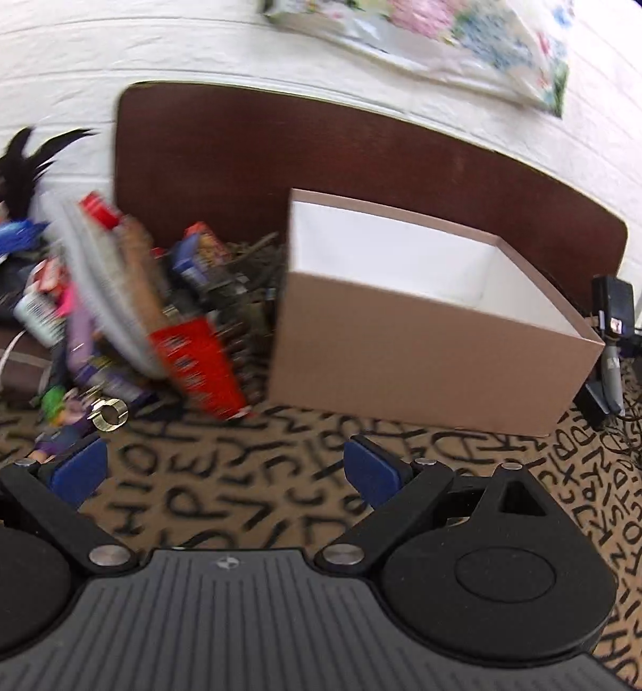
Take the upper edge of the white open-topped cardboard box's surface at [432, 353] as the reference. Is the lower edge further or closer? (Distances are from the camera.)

Further

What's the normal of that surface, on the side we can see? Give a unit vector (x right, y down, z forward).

[0.03, 0.59, -0.81]

